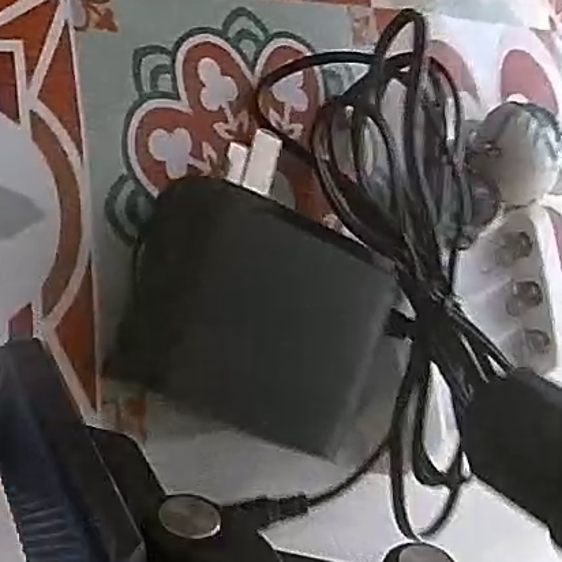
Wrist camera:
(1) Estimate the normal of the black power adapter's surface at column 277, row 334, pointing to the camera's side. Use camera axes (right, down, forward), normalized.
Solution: [0.50, 0.03, -0.87]
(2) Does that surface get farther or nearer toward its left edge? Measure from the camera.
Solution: nearer
